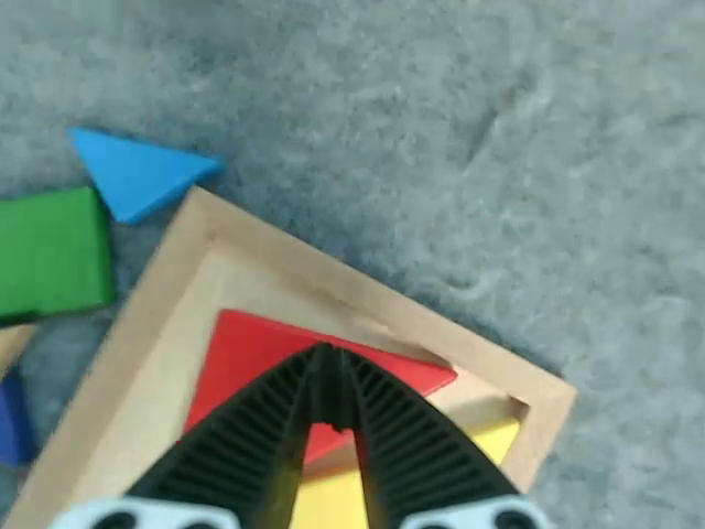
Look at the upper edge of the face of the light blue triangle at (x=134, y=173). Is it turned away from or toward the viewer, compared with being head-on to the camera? Away from the viewer.
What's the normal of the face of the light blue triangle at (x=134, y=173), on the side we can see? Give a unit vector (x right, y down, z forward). x=-0.04, y=-0.11, z=-0.99
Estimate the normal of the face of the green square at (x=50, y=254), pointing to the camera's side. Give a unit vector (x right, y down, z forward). x=-0.03, y=-0.08, z=-1.00
